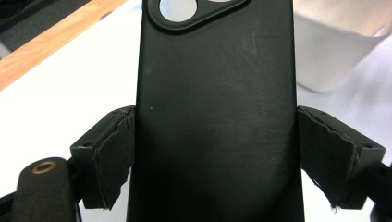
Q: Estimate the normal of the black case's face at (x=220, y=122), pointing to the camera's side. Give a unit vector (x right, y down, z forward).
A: (-0.06, -0.13, -0.99)
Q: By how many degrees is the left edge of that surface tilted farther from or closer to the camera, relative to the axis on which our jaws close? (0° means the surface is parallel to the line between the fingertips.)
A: 3° farther
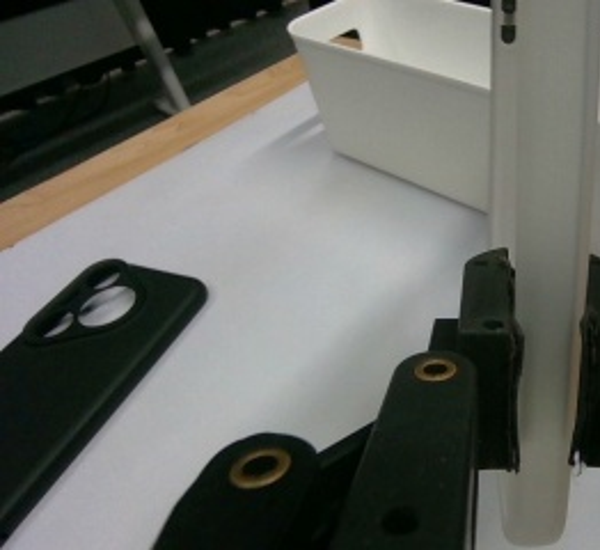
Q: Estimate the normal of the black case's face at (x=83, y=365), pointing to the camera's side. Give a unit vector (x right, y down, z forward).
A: (-0.25, -0.67, -0.70)
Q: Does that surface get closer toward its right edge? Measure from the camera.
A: yes
